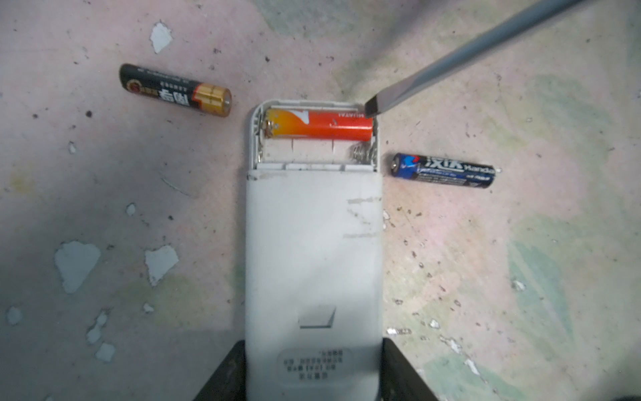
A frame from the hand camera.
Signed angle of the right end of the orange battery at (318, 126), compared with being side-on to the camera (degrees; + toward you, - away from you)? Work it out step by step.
Ends: right (372, 129); left (264, 123)
Axis, left to right (right, down, forward): [1.00, 0.04, 0.07]
Result: -3

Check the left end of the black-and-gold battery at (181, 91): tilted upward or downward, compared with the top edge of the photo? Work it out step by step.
Ends: left (119, 74); right (231, 105)
Result: Upward

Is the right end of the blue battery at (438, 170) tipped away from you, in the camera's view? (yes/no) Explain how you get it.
Ends: right (494, 178); left (391, 164)
Axis, left to right (right, down, forward): [0.99, 0.11, 0.08]
Result: Yes

